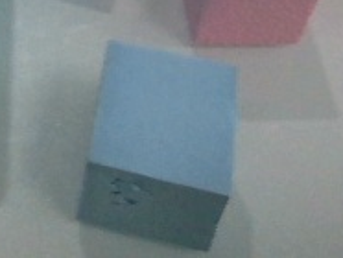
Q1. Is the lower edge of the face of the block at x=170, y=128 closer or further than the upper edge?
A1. closer

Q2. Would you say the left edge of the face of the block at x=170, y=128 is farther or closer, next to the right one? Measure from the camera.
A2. closer

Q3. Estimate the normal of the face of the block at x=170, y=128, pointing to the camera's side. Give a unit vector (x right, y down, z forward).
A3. [0.15, -0.45, -0.88]

